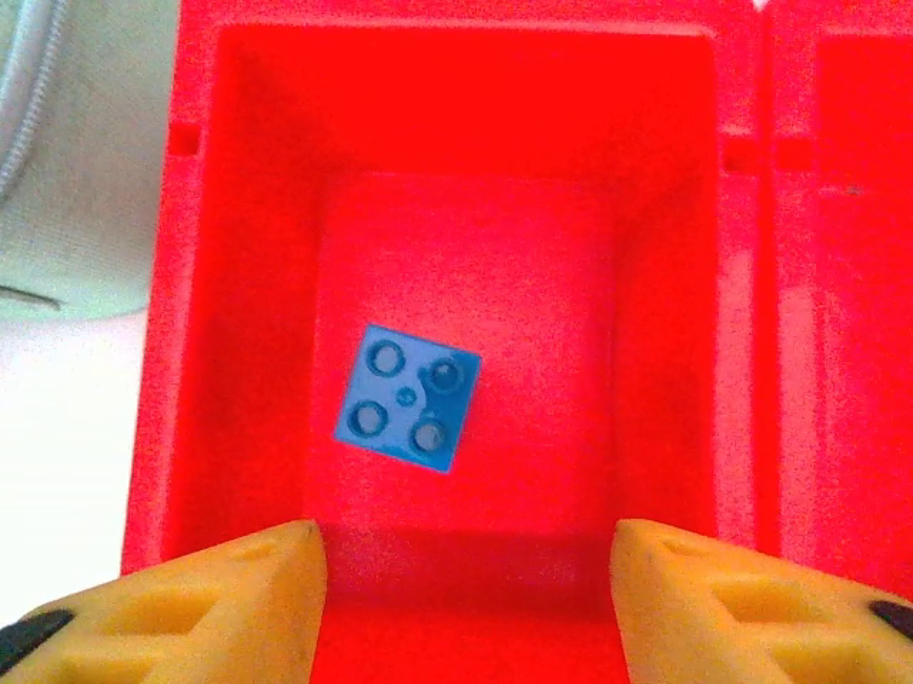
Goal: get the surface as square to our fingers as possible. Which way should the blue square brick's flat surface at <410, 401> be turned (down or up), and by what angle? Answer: Turn it 35 deg down.
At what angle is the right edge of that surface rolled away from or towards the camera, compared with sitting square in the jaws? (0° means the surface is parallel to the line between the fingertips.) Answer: 1 deg away from the camera.
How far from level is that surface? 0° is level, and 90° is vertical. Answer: 6 deg.
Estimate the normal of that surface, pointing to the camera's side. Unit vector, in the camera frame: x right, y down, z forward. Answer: [0.00, -0.16, -0.99]
